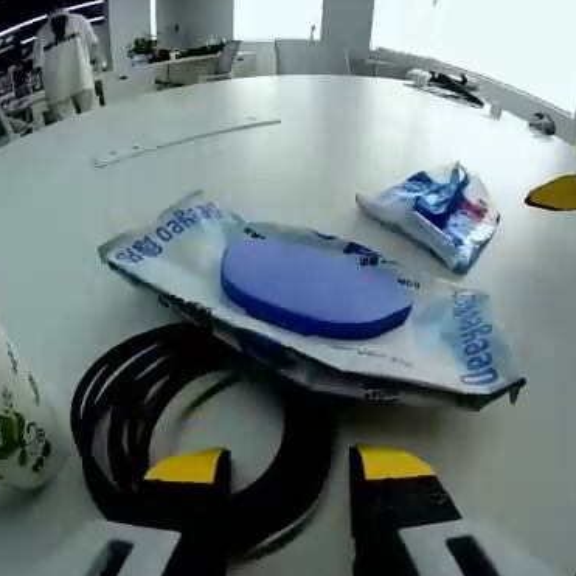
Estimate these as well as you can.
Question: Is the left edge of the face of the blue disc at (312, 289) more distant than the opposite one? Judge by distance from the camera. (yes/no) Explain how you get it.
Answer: Normal (right, down, forward): [0.14, -0.85, -0.51]
Result: no

